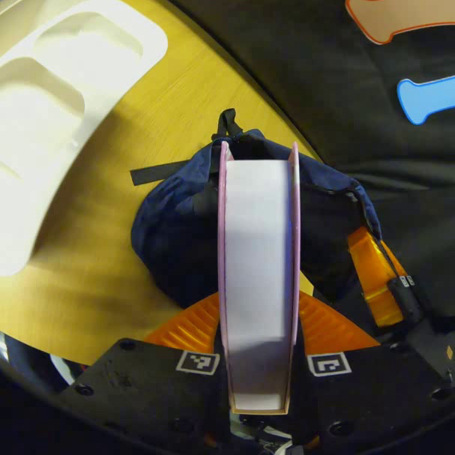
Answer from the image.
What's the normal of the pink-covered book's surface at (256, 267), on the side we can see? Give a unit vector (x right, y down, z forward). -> (-0.15, -0.05, -0.99)
